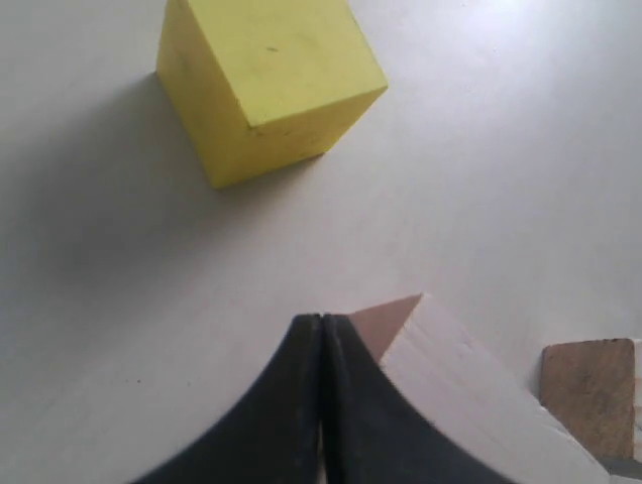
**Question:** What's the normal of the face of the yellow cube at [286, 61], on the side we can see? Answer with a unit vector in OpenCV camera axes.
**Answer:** (0.39, -0.25, -0.88)

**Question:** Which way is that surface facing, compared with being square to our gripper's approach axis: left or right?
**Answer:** Right.

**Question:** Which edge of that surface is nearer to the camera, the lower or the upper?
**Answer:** Lower.

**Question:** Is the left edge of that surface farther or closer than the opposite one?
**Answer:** Closer.

